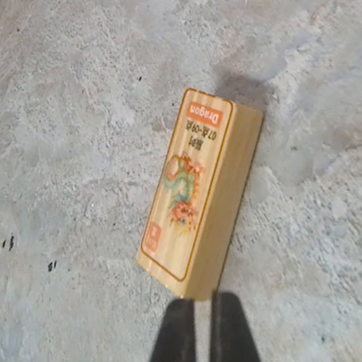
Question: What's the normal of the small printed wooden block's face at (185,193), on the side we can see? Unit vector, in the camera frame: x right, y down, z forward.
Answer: [-0.74, -0.14, -0.65]

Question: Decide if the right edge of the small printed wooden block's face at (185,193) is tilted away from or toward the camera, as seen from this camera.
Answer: Toward the camera.

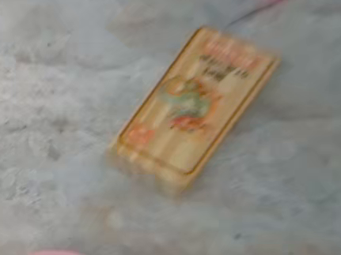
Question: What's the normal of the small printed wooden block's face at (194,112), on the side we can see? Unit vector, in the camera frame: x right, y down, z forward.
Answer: [0.29, -0.38, -0.88]

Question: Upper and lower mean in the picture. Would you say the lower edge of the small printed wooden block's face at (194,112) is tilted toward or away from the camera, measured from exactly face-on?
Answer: Toward the camera.

